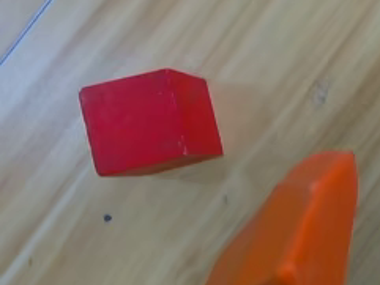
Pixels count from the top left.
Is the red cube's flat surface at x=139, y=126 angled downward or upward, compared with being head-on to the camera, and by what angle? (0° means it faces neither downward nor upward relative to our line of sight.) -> 3° up.
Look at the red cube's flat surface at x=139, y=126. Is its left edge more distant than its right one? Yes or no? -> Yes.
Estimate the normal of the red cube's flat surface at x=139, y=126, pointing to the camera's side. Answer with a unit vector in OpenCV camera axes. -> [-0.42, -0.02, -0.91]
